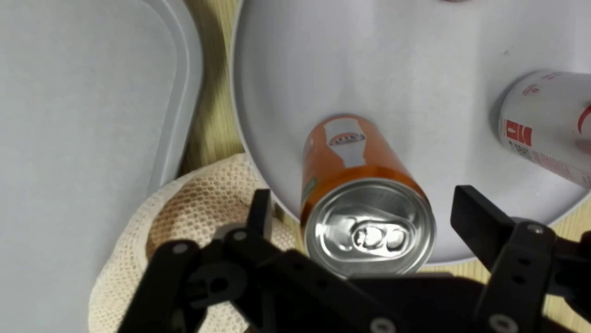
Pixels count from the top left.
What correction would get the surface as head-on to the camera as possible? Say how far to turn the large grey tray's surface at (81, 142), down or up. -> turn it up by 20 deg
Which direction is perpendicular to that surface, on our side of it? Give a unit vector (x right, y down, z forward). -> x=-0.01, y=0.35, z=-0.94
